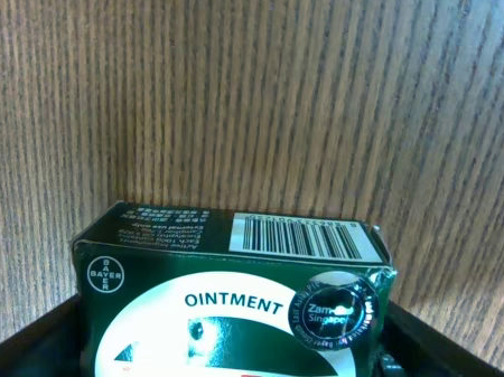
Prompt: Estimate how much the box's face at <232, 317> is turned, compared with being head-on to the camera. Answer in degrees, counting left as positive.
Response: 4

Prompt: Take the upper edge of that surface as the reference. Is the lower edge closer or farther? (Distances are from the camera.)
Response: Farther

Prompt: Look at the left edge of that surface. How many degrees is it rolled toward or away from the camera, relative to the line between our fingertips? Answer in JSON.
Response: {"direction": "away", "degrees": 3}

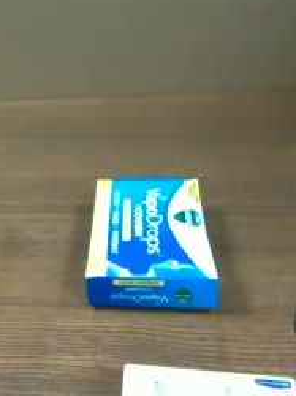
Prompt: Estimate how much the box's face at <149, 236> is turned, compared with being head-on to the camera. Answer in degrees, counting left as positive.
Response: 2

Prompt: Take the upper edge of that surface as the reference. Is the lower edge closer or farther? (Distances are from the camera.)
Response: Closer

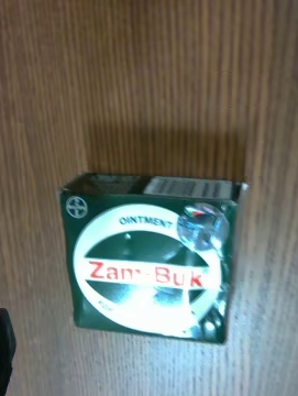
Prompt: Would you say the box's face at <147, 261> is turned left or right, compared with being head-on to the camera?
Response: Left

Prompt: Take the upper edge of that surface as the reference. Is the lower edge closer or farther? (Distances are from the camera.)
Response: Farther

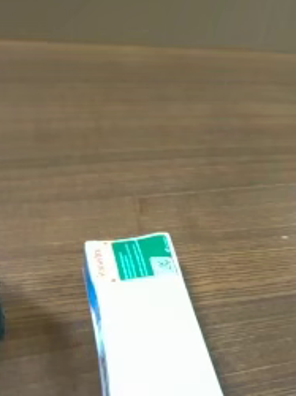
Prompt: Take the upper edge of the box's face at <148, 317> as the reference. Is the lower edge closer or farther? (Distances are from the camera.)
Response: Closer

